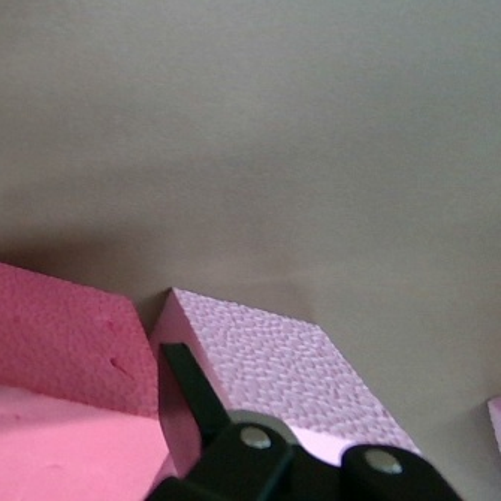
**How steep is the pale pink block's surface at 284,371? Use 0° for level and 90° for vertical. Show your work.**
Normal (right, down, forward): x=0.42, y=-0.84, z=-0.34
Up: x=0.37, y=0.48, z=-0.79
Result: 89 degrees.

